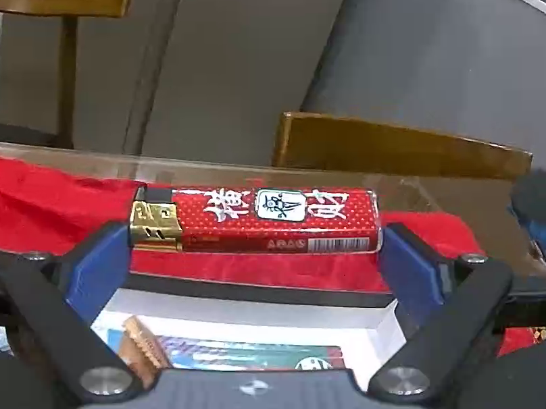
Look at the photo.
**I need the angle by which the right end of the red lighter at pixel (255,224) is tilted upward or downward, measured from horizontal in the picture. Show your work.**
Ends: right (380,221); left (129,223)
Result: 0 deg

